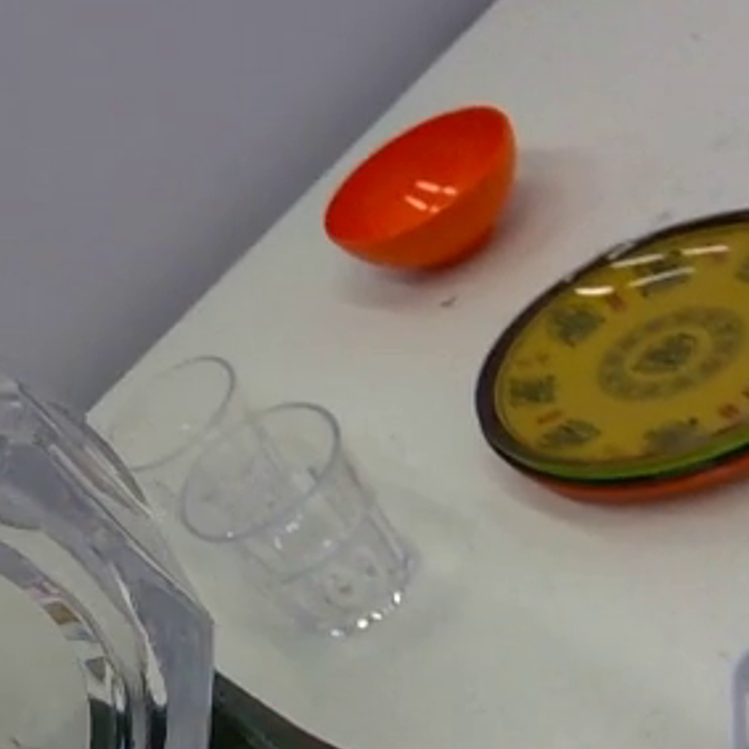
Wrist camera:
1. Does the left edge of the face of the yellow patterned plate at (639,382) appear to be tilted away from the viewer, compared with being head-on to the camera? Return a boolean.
True
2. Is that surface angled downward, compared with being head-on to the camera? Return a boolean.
False
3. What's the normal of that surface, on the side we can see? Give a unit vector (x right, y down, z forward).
(-0.49, -0.70, -0.53)
